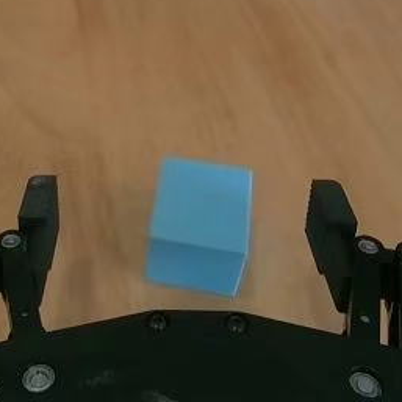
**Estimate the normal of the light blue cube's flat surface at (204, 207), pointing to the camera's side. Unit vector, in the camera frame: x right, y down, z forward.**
(0.10, -0.51, -0.85)

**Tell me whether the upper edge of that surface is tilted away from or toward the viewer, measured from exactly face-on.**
Away

